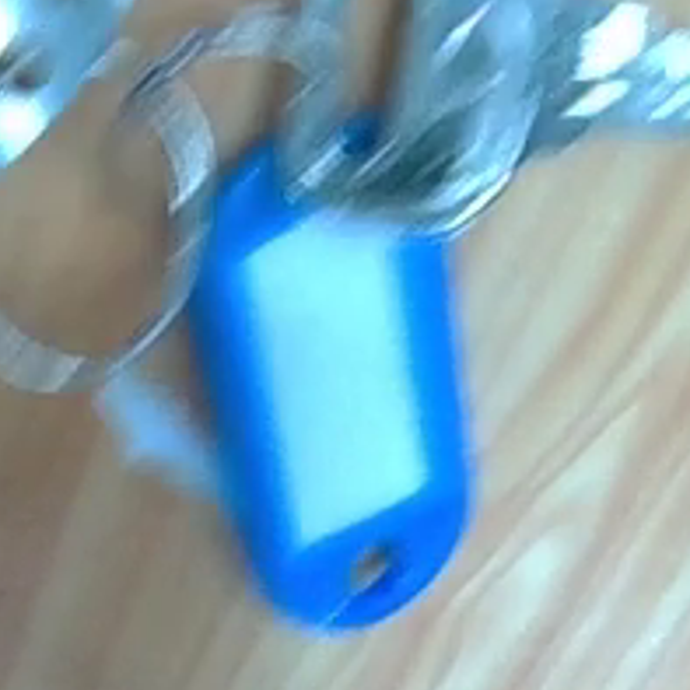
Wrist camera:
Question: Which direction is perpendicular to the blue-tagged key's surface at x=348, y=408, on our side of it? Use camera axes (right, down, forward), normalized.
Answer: [0.40, 0.42, -0.82]

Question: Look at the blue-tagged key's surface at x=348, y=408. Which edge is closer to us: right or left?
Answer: the left edge

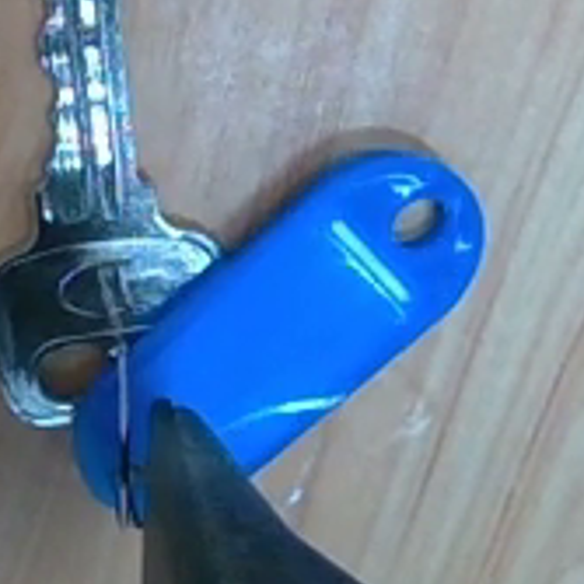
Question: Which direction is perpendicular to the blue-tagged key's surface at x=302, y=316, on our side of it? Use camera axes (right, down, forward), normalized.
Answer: [0.29, 0.35, -0.89]

